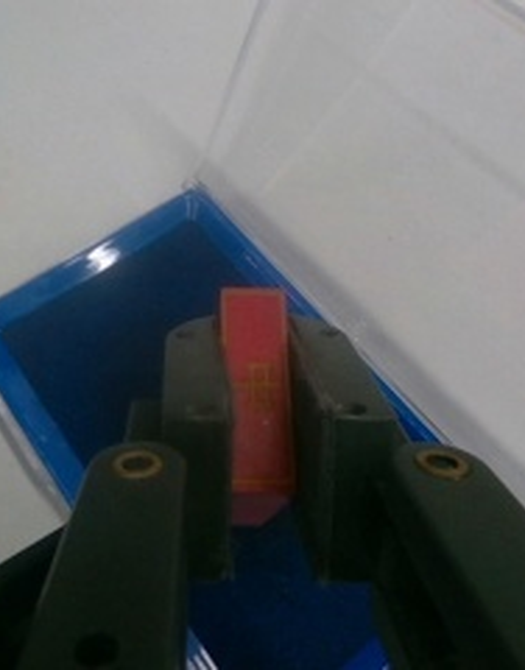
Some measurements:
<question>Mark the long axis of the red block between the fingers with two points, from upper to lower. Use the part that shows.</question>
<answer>(252, 287) and (267, 523)</answer>
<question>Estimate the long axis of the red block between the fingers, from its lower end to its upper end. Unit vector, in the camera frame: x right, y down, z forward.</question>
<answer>[-0.06, -0.85, 0.53]</answer>
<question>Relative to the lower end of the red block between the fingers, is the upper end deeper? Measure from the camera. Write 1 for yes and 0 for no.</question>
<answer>1</answer>
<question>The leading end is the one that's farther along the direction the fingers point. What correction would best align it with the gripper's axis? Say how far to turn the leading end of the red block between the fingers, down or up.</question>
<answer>Turn it 40 deg down</answer>
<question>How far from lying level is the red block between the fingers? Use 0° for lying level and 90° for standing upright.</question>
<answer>5 deg</answer>
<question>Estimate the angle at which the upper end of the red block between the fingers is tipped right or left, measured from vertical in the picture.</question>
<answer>4 deg left</answer>
